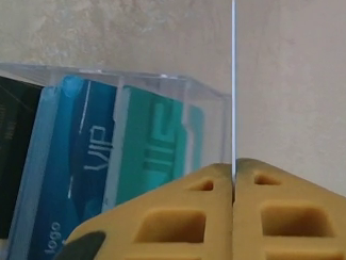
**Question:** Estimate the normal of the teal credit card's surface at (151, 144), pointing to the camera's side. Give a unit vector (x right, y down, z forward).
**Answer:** (0.68, -0.08, -0.73)

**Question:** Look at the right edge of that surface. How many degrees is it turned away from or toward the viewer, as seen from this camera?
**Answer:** 40° away from the viewer

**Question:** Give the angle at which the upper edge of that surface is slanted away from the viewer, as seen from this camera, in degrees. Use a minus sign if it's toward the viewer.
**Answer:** 4

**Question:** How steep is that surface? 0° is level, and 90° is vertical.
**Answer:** 56°

